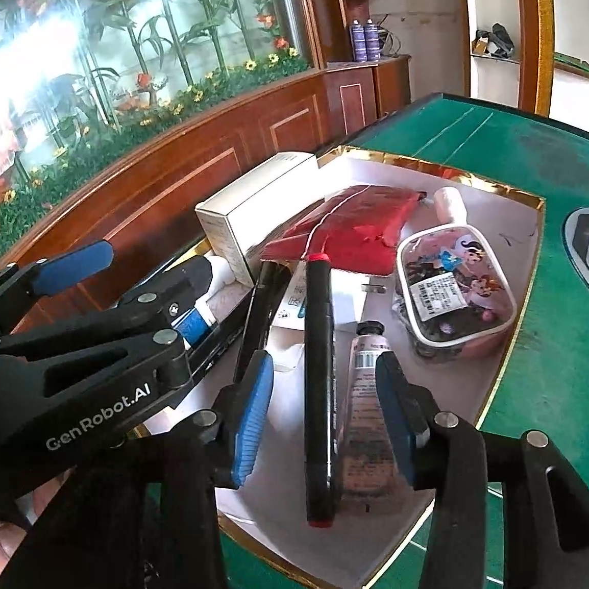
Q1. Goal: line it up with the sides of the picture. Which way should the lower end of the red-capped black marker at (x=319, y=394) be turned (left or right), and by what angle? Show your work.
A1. Ends: lower (x=321, y=527); upper (x=318, y=258)
Result: turn it 1° left

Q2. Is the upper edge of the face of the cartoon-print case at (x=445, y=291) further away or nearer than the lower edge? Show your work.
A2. Normal (right, down, forward): x=-0.39, y=-0.60, z=-0.70
Result: further away

